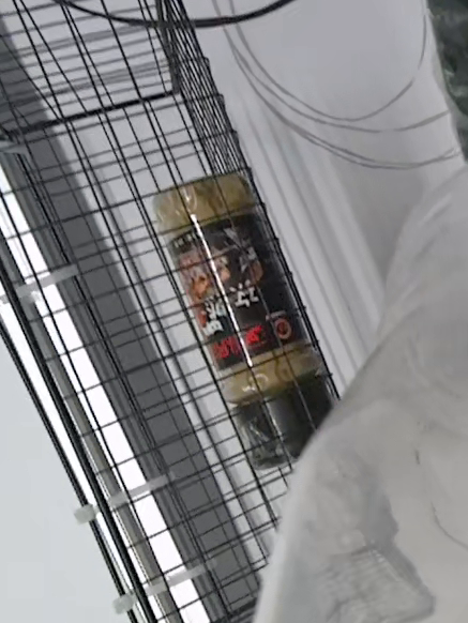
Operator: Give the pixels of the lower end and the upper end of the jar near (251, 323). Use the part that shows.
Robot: (300, 458) and (199, 179)
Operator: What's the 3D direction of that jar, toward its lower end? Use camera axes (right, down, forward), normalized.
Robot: (0.33, 0.94, -0.04)
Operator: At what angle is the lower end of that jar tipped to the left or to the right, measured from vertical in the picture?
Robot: right by 20°
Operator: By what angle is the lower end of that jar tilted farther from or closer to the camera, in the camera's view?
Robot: closer by 1°
